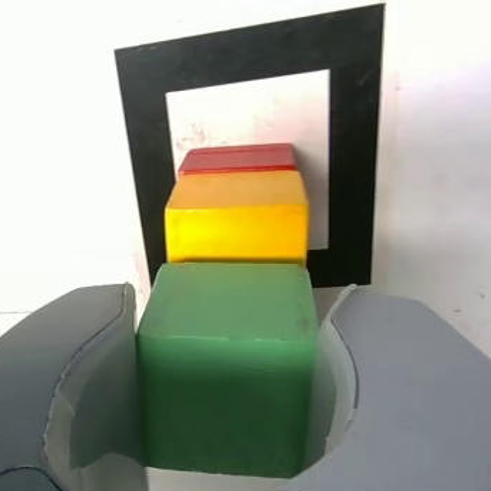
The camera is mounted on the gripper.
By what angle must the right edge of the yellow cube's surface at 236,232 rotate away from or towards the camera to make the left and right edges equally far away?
turn it 2° away from the camera
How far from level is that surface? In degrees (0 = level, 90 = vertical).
18°
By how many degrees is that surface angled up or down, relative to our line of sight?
1° down
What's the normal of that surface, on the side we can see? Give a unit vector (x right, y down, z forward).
x=-0.02, y=0.04, z=-1.00
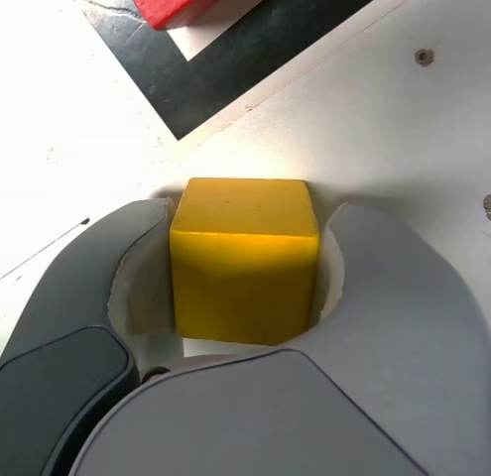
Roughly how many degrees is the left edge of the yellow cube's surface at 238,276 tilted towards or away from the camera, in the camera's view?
4° away
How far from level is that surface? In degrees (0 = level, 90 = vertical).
3°
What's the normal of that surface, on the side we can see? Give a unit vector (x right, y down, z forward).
x=-0.04, y=0.45, z=-0.89
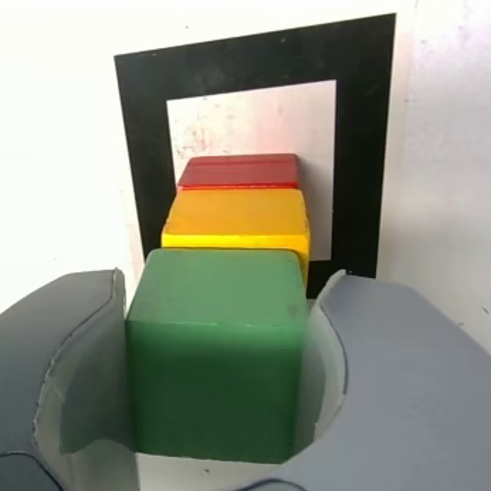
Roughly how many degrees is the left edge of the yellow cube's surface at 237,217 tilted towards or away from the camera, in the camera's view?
3° away
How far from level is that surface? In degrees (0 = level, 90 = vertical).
88°
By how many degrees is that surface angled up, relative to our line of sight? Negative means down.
71
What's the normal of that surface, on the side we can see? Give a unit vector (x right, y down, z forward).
x=-0.01, y=-0.93, z=-0.37
